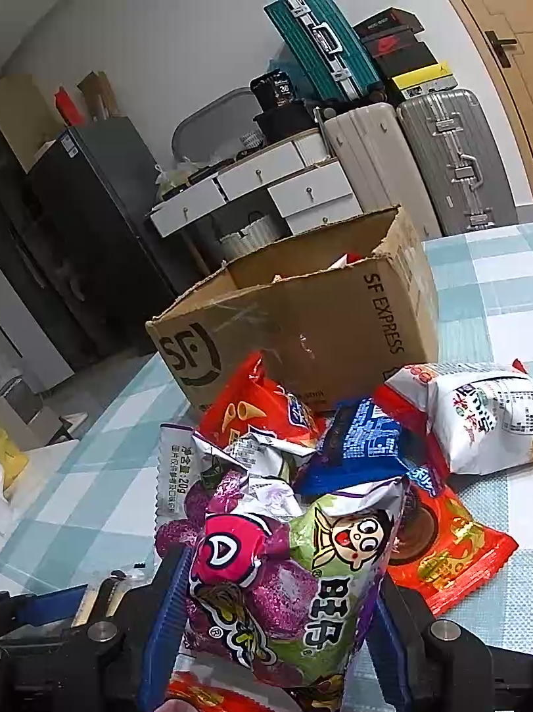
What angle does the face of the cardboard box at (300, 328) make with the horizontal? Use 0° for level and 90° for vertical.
89°
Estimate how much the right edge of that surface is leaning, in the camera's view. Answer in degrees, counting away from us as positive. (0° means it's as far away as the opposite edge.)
-22
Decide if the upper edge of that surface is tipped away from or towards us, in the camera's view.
Towards us
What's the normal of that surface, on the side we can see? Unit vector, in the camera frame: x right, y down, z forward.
x=-0.40, y=0.53, z=-0.75
